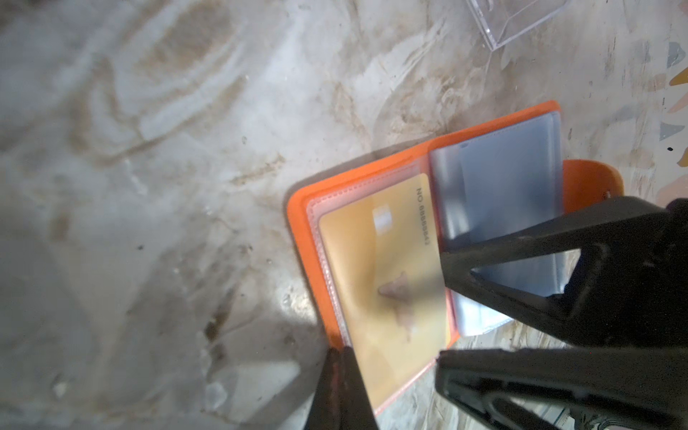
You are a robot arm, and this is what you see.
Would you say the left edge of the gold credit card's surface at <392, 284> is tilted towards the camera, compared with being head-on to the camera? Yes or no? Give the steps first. Normal (right, down, forward): [0.49, 0.08, -0.87]
Result: Yes.
